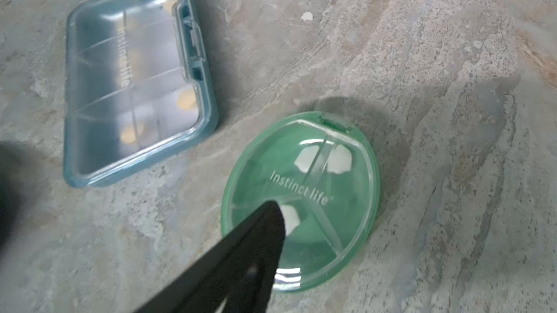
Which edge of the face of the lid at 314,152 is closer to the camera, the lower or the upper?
Lower.
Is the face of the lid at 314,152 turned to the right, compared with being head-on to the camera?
No.
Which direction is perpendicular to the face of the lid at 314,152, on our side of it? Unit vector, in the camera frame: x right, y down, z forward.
(-0.38, -0.20, -0.90)
